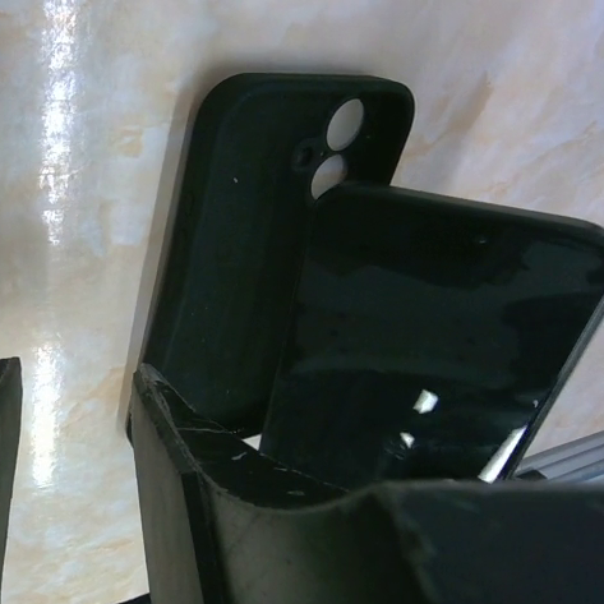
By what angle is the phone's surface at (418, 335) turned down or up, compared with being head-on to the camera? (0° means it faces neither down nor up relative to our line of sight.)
23° down
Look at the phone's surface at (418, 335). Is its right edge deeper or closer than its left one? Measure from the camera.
closer
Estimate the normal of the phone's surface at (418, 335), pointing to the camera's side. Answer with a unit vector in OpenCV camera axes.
[-0.36, 0.34, -0.87]
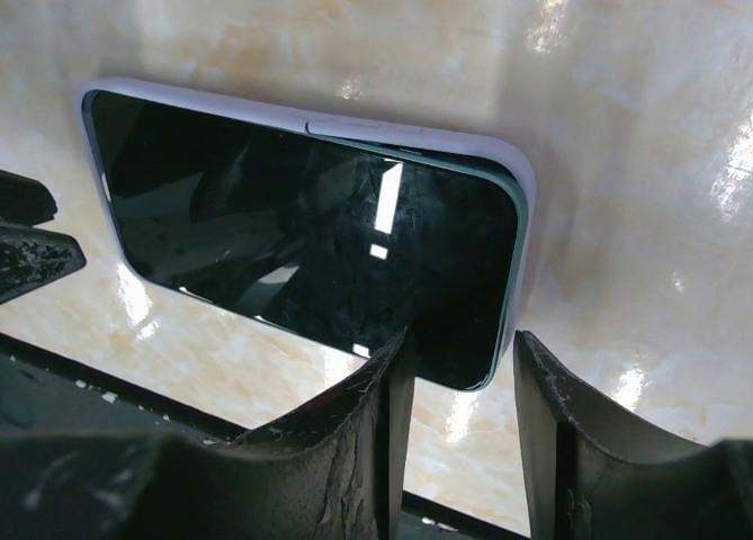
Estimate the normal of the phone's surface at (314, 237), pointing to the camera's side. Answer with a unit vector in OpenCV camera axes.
[-0.48, 0.42, -0.77]
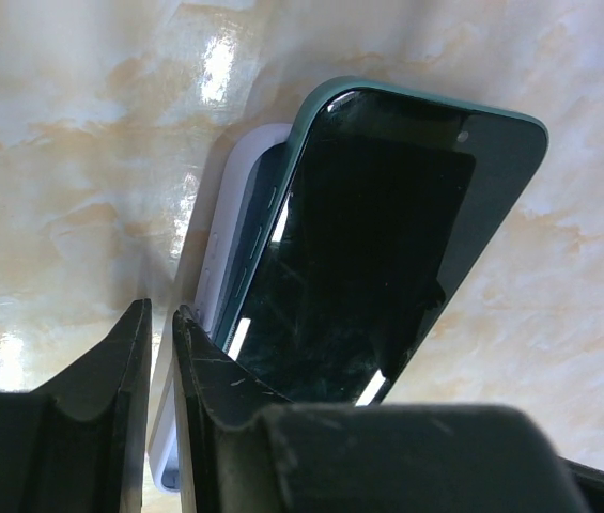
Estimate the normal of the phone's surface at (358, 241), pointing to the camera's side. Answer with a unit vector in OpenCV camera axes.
[0.37, 0.54, -0.76]
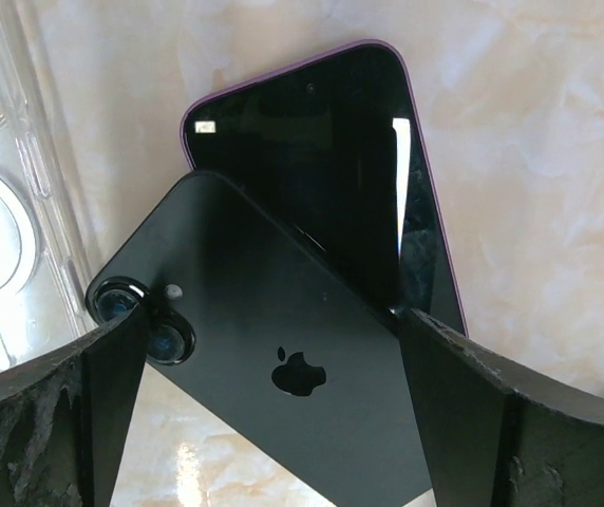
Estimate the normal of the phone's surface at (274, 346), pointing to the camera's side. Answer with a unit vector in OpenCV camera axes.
[0.06, 0.36, -0.93]
